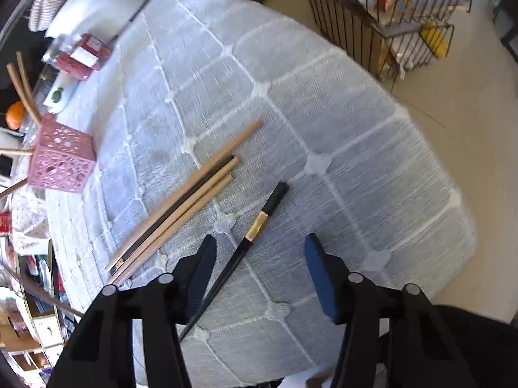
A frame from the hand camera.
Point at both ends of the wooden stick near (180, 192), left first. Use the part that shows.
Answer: (106, 269) and (262, 121)
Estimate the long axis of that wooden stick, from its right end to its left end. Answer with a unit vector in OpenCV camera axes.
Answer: x=-0.78, y=0.59, z=0.20
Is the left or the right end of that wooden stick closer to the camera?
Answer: Right
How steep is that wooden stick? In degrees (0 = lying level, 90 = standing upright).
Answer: 0 degrees
